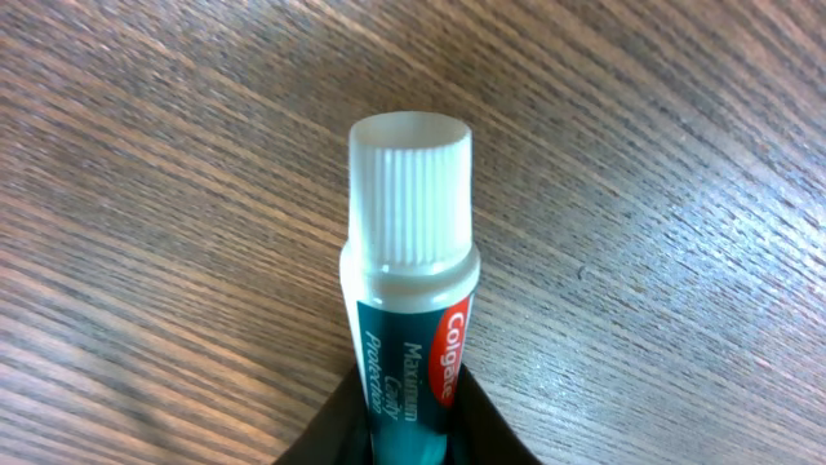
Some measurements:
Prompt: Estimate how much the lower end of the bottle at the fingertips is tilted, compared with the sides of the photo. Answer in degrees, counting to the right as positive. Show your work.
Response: Ends: lower (409, 464); upper (407, 111)
Result: 0

